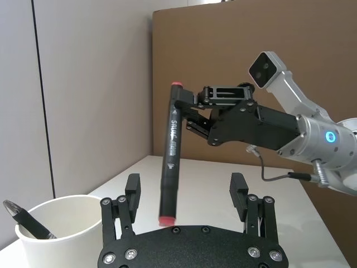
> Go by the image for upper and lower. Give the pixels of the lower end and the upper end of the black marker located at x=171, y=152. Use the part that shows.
x=167, y=225 and x=176, y=82
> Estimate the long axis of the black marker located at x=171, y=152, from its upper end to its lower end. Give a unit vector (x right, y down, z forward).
x=-0.03, y=0.82, z=-0.57
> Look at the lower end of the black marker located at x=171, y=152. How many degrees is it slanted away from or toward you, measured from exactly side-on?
34° toward
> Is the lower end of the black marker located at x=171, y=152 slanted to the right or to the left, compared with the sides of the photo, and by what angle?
3° left
